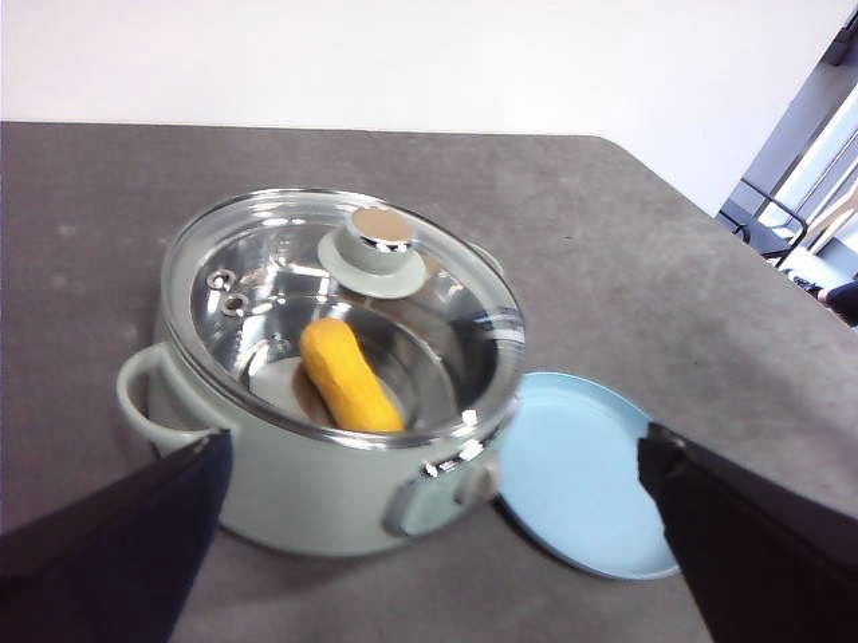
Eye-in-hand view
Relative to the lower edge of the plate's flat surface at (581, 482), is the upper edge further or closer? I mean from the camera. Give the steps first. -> Normal (right, down, forward): (0.26, -0.73, -0.63)
Result: further
